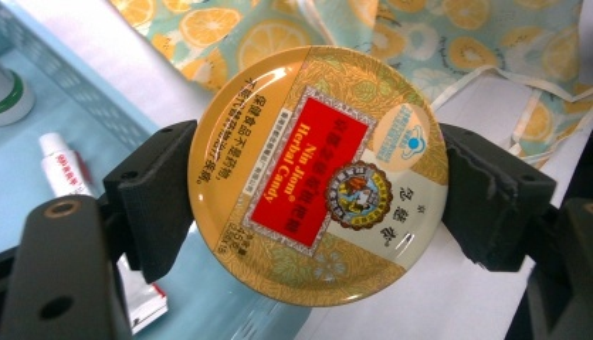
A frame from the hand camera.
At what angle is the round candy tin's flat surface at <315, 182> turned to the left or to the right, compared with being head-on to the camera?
6 deg to the right.
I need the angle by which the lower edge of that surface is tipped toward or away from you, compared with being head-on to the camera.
2 deg away from me.
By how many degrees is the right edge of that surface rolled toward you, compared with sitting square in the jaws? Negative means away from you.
-1
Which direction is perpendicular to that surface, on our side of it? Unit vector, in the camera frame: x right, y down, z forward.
x=0.03, y=-0.01, z=-1.00
